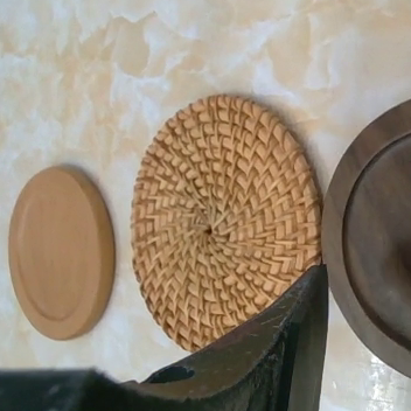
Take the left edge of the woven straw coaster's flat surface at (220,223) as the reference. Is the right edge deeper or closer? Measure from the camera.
closer
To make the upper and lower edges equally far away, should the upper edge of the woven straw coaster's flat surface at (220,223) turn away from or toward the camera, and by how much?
turn it away from the camera by 4 deg
